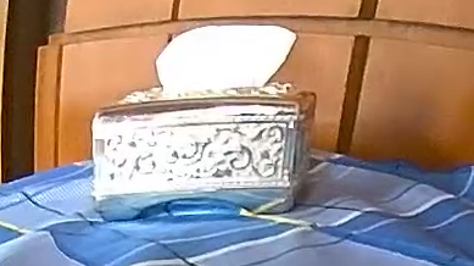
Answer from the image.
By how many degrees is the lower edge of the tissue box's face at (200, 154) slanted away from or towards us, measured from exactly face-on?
away from us by 12 deg
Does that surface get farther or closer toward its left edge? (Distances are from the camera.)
farther
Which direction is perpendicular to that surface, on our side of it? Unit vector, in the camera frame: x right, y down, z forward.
[-0.12, 0.18, -0.98]
